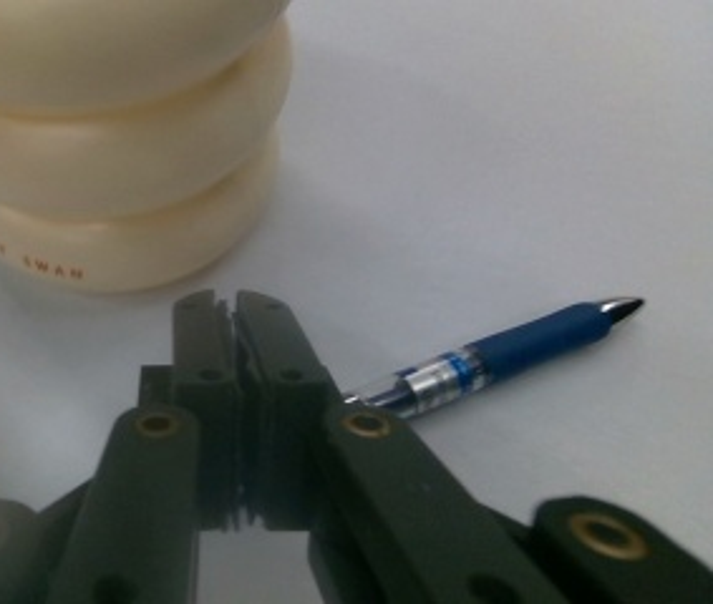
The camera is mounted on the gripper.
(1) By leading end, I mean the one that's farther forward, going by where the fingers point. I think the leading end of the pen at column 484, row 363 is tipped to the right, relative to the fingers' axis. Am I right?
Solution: Yep.
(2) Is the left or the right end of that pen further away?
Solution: Right.
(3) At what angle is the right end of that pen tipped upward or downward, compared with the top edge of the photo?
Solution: 22 degrees up.
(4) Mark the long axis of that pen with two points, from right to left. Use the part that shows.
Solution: column 642, row 299 and column 354, row 415
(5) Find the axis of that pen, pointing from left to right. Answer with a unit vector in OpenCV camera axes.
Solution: x=0.83, y=-0.31, z=0.47
